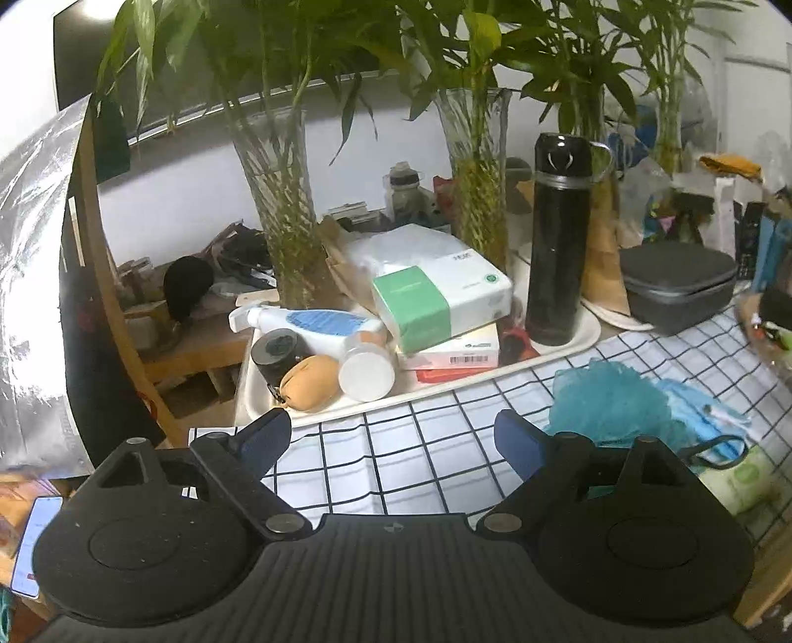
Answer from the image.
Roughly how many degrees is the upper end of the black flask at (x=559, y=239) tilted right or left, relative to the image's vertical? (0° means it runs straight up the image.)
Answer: Right by 5 deg
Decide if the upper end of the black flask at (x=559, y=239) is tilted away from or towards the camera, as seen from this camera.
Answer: Towards
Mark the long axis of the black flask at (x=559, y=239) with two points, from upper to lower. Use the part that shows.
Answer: (x=564, y=134) and (x=545, y=344)
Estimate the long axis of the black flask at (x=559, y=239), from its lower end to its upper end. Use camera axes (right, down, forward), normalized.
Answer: [-0.10, -0.83, -0.54]
